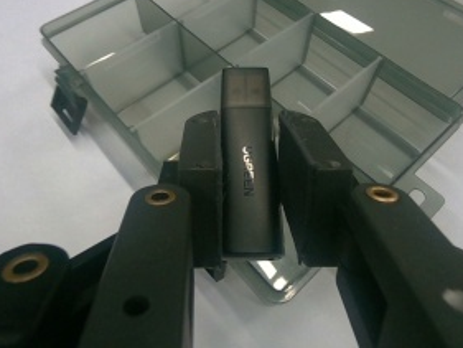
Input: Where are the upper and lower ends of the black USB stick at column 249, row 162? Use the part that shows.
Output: column 245, row 67 and column 253, row 258
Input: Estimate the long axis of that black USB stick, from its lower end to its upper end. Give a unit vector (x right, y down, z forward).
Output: (-0.01, -0.89, 0.45)
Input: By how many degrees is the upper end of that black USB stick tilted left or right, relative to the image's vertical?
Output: 2 degrees left
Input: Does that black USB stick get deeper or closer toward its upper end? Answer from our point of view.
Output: deeper
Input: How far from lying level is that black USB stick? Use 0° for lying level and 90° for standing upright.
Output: 0 degrees
